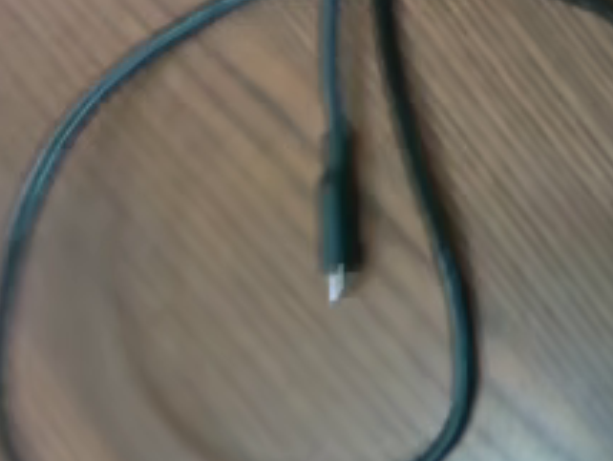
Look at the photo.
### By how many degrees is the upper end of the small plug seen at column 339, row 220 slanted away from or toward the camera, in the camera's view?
7° away

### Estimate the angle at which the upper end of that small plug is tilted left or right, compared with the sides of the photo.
1° left

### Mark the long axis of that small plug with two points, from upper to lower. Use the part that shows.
column 337, row 136 and column 340, row 302

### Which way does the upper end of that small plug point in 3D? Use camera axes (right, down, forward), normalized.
(0.00, -0.99, 0.11)

